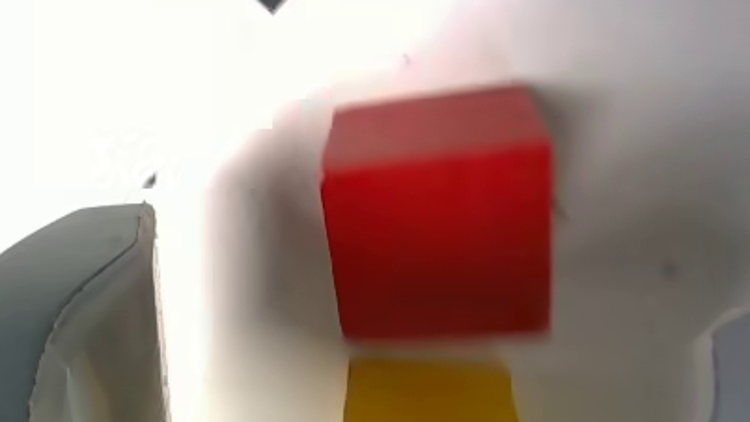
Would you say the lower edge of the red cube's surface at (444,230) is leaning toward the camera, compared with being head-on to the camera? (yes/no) no
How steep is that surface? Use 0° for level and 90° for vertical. 0 degrees
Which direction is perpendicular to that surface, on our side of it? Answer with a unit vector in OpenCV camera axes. [-0.02, 0.41, -0.91]
